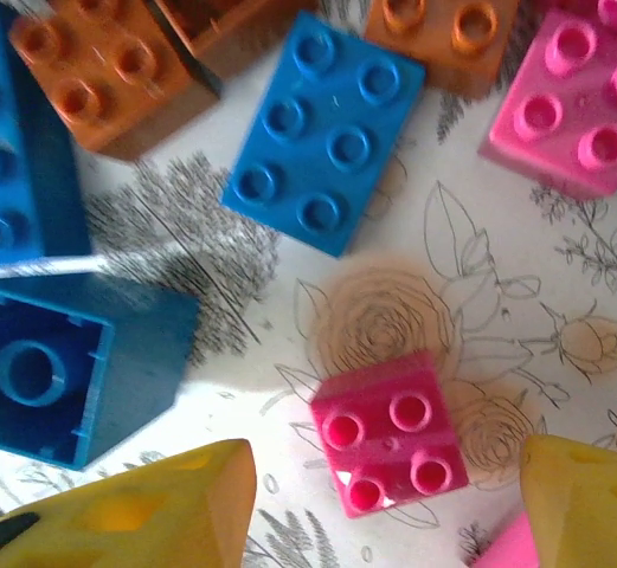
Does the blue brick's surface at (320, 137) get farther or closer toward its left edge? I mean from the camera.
farther

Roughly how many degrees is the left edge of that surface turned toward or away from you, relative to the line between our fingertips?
away from me by 3 degrees

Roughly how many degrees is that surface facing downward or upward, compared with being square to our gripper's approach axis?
upward by 20 degrees

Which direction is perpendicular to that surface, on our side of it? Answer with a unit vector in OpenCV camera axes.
(-0.21, 0.09, -0.97)

